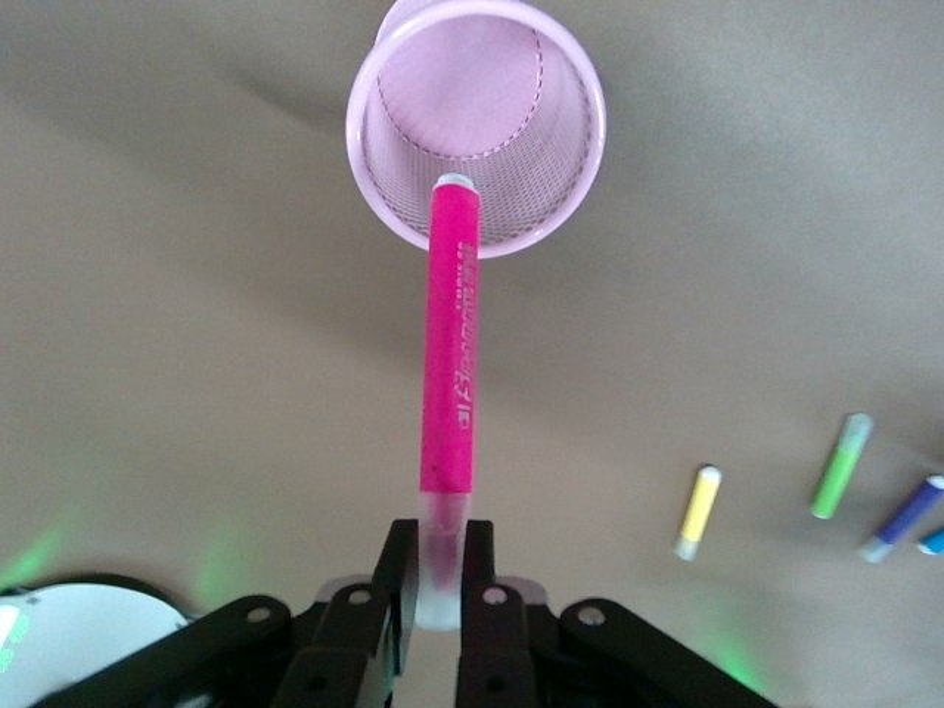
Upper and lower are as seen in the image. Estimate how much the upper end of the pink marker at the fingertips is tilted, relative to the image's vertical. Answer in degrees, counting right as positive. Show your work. Ends: upper (x=458, y=174); lower (x=439, y=630)
Result: 2
